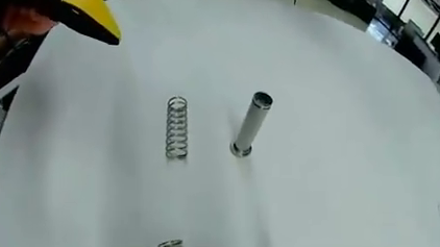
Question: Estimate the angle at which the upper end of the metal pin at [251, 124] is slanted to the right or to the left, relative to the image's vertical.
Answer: Right by 24 deg.

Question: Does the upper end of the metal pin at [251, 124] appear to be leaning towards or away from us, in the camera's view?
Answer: Towards.

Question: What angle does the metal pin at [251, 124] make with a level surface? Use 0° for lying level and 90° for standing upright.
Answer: 85 deg.

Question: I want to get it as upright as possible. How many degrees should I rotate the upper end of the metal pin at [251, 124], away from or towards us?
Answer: Turn it away from us by 5 deg.

